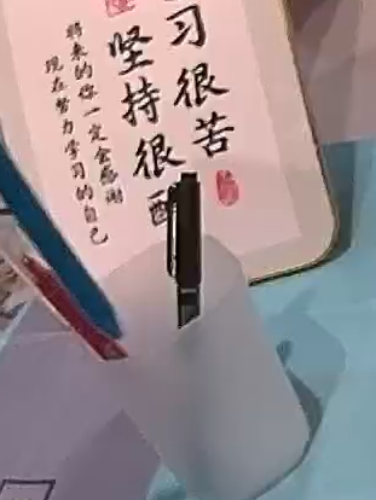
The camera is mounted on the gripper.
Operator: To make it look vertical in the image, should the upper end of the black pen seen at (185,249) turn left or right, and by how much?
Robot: Turn it 2° right
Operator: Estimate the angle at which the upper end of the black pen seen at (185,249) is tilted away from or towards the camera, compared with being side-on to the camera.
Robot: 6° towards
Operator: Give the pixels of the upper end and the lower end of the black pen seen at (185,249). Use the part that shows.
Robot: (183,172) and (190,327)
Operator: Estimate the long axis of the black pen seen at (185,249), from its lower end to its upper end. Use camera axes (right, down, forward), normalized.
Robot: [-0.05, -0.99, -0.11]
